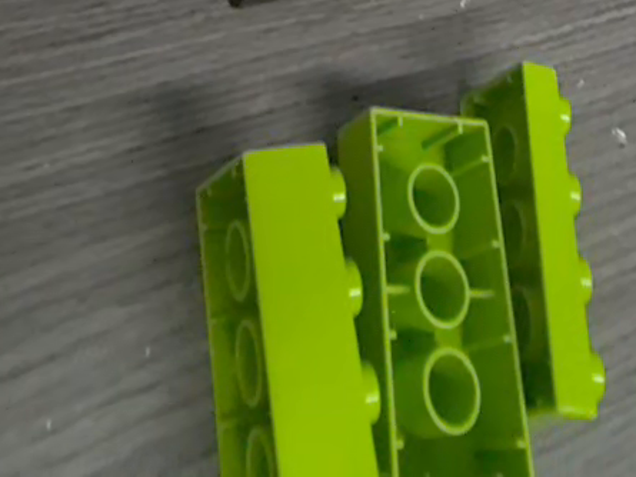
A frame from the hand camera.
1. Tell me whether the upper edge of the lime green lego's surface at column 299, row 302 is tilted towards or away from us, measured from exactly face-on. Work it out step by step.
Normal (right, down, forward): [0.40, -0.18, -0.90]
Result: away from us
